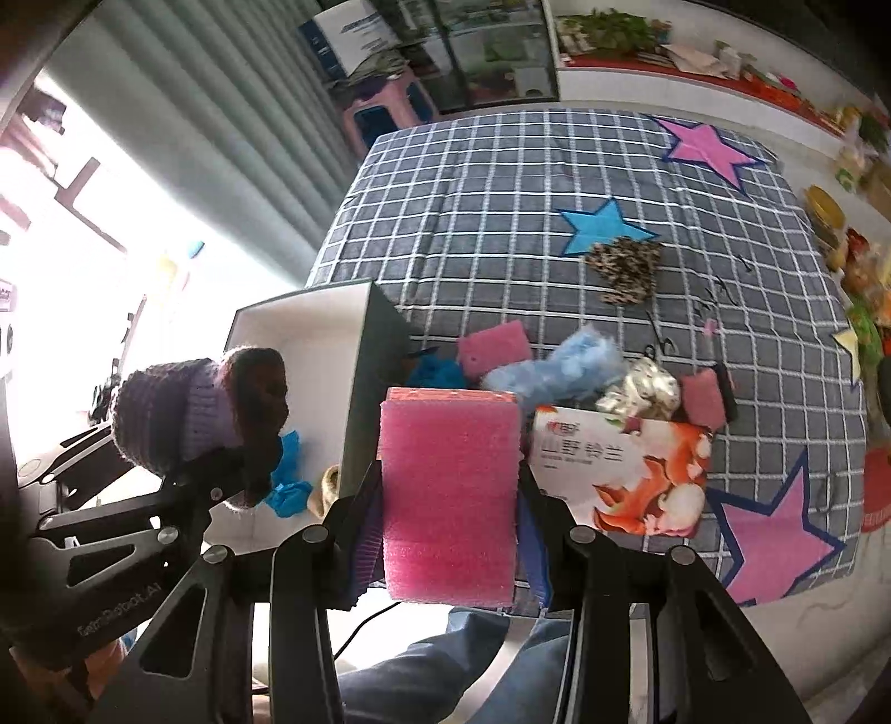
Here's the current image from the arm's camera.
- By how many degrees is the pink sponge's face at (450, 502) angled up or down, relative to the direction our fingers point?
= 18 degrees up
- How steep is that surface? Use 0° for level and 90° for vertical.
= 18 degrees
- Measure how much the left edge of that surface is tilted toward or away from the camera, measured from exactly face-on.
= 5 degrees away
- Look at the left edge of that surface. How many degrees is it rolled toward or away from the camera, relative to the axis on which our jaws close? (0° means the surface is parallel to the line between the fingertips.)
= 5 degrees away
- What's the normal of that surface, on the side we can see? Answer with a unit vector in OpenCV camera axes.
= (-0.10, -0.11, -0.99)
